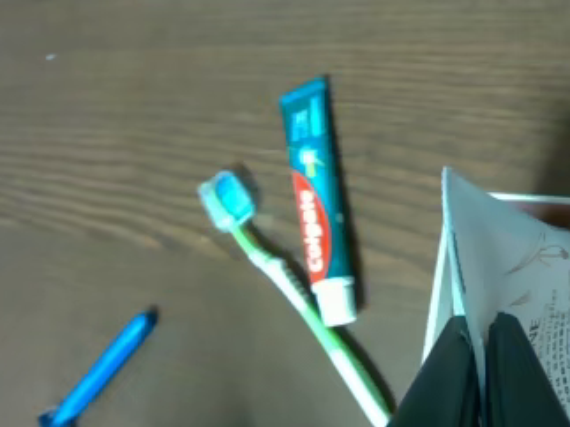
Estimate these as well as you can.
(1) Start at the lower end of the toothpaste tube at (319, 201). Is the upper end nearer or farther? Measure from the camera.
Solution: farther
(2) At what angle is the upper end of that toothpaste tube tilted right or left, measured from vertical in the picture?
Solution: 9 deg left
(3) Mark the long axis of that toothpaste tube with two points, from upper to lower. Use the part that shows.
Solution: (299, 79) and (340, 325)
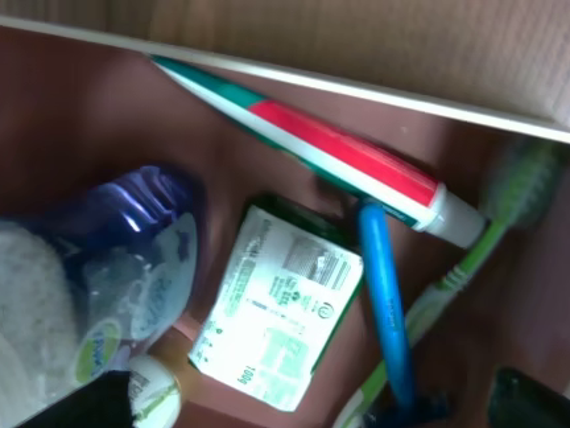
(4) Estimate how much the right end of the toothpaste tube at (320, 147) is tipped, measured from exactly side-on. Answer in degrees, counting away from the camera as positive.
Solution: -1
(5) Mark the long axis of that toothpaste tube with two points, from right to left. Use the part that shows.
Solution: (480, 233) and (152, 57)
